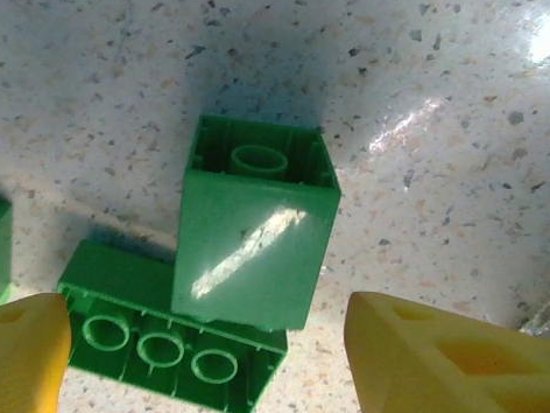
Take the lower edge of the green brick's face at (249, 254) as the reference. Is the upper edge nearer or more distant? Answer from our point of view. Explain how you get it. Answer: Normal (right, down, forward): x=0.07, y=0.52, z=-0.85
Result: Nearer.
